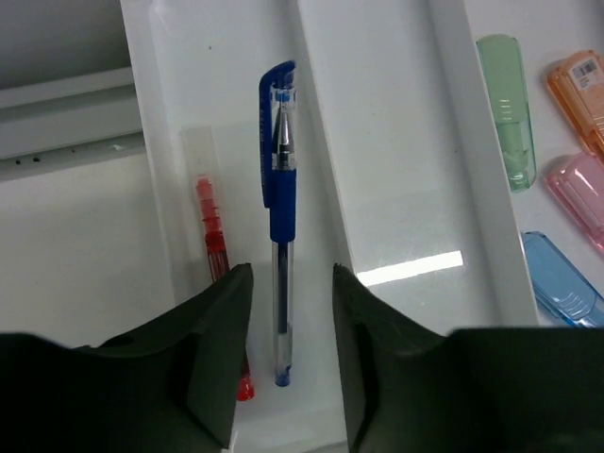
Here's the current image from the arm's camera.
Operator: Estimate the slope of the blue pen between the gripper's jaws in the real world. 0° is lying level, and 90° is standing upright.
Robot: 35 degrees
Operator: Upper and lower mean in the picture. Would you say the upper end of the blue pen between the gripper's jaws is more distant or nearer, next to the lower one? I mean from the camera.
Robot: nearer
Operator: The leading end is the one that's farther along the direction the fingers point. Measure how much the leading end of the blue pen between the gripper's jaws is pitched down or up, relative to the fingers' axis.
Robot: up by 73 degrees
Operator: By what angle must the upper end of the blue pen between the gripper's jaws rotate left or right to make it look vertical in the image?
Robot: turn it right by 2 degrees
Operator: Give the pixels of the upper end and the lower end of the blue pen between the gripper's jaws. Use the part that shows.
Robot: <276, 61> and <285, 386>
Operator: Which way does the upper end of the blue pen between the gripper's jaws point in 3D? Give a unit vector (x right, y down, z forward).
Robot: x=0.01, y=-0.84, z=-0.54
